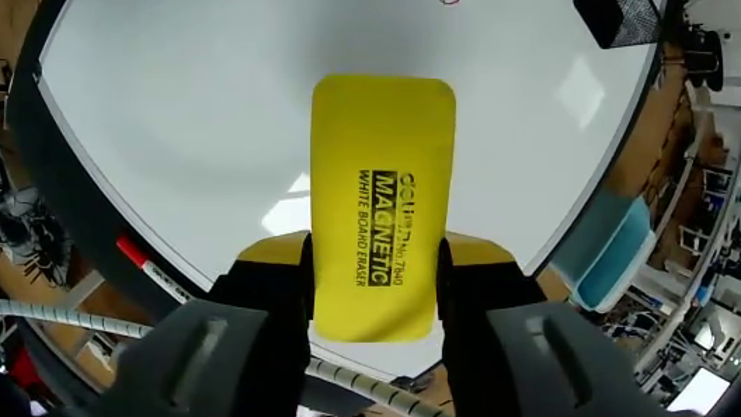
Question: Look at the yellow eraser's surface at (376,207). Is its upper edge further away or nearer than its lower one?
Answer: nearer

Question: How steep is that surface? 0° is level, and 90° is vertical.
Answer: 8°

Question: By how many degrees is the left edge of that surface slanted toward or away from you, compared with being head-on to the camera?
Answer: toward by 3°

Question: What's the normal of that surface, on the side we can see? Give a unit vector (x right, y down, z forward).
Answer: (0.03, 0.28, -0.96)

